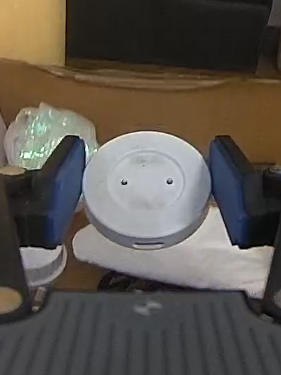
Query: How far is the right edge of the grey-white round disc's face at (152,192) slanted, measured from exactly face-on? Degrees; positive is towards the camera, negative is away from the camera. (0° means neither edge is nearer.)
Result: 1
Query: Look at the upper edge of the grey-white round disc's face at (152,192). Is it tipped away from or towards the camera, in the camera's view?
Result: away from the camera
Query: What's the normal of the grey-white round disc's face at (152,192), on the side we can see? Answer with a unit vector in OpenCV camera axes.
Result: (-0.03, -0.43, -0.90)
